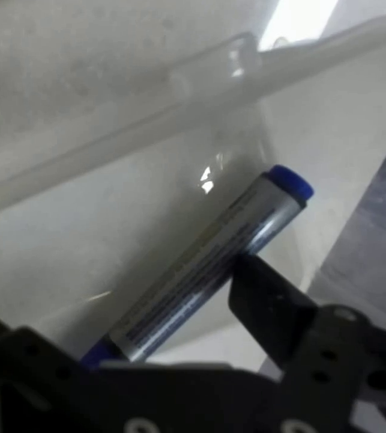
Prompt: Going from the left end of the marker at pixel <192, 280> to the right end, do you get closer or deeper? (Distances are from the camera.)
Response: closer

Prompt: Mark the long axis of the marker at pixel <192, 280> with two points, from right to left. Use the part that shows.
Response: <299, 175> and <94, 376>

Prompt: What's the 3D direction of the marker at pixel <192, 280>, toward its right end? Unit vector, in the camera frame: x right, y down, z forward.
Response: [0.66, -0.74, -0.14]

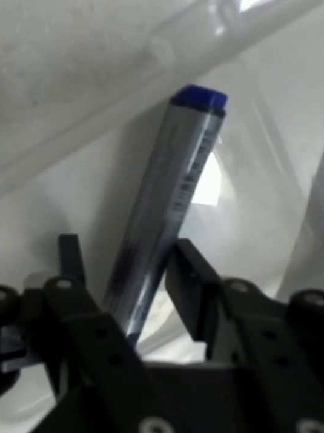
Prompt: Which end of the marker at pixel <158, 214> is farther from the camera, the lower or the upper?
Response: the lower end

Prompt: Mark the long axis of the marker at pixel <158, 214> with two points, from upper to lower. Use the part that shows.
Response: <204, 87> and <113, 336>

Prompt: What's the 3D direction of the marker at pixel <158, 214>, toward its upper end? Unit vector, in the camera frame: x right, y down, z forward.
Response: [0.33, -0.91, -0.24]

